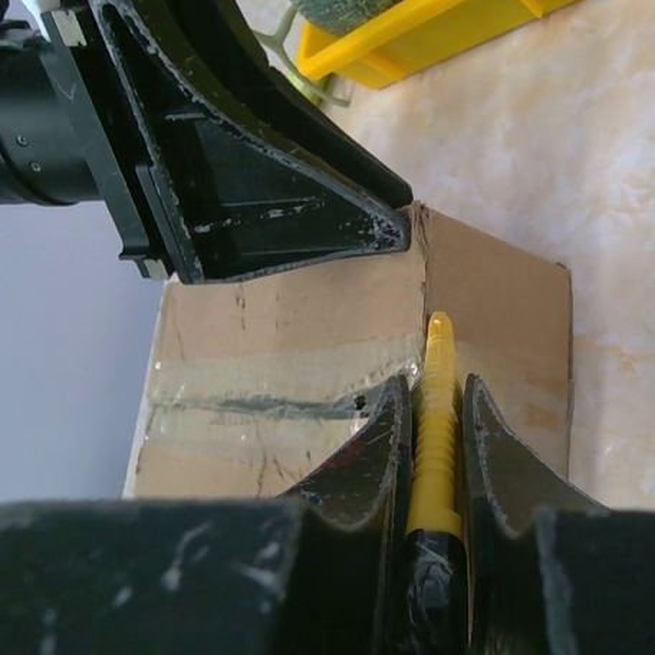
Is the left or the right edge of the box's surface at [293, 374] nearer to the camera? Right.
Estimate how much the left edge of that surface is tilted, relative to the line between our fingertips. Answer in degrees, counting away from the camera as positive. 43
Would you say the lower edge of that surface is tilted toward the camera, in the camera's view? Yes.
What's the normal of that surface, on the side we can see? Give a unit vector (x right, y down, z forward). [-0.82, -0.14, -0.55]
